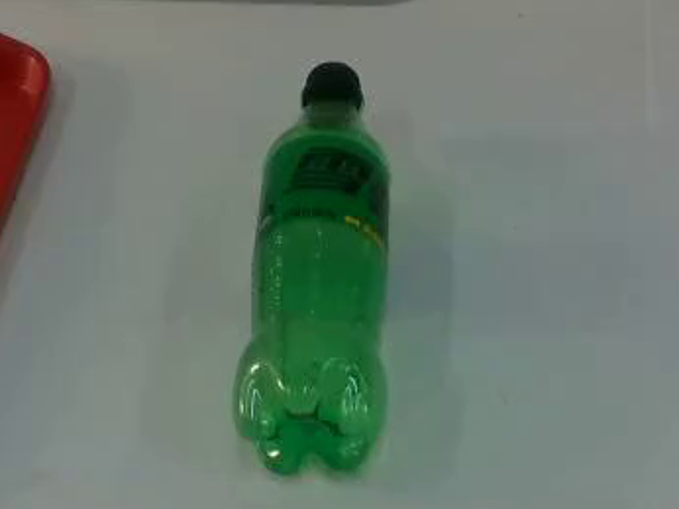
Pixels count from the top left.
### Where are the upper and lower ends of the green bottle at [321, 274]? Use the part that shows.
[329, 63] and [313, 474]

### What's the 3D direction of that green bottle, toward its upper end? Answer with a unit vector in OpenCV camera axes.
x=0.02, y=-0.73, z=0.68

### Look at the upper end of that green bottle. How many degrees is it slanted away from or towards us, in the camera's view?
43° away.

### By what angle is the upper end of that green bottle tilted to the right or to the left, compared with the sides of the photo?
2° right.

